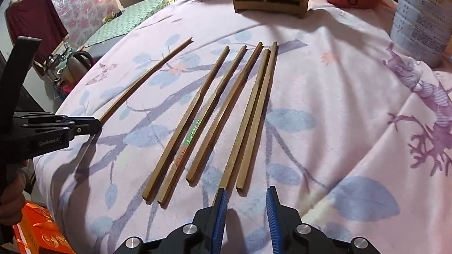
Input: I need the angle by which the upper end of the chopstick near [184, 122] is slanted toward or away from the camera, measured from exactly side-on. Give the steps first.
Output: Ends: upper [231, 48]; lower [146, 200]
Axis, lower to upper (right, down, forward): [0.33, -0.79, 0.52]
Result: 34 deg away
